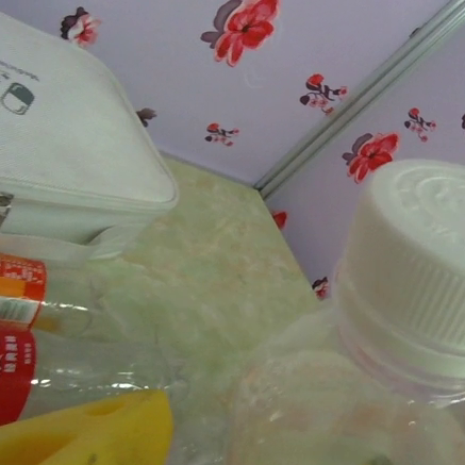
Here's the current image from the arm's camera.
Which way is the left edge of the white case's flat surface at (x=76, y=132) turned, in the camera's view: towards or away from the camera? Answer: Towards.
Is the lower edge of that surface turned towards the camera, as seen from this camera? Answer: Yes.
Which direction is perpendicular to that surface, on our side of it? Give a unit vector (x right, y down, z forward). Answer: x=0.63, y=-0.61, z=-0.48
